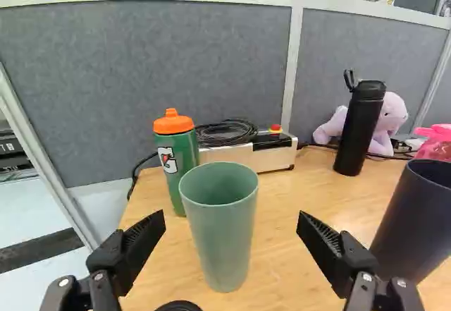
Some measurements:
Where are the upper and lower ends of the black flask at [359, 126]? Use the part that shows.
[374, 68] and [346, 175]

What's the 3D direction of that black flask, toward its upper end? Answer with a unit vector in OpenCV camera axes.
(-0.07, -0.94, -0.34)

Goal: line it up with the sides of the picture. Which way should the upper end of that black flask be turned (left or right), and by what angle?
Turn it 15 degrees left

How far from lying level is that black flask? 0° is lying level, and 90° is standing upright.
86 degrees

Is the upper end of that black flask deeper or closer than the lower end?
Closer

